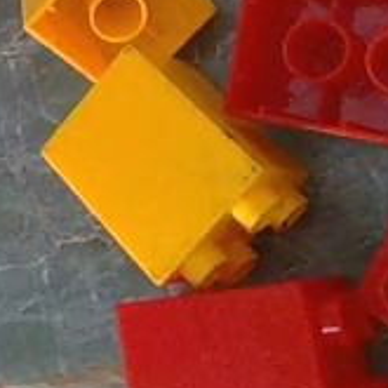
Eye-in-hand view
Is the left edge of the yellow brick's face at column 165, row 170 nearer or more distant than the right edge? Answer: more distant
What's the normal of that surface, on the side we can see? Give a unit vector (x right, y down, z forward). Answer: [-0.38, 0.00, -0.92]
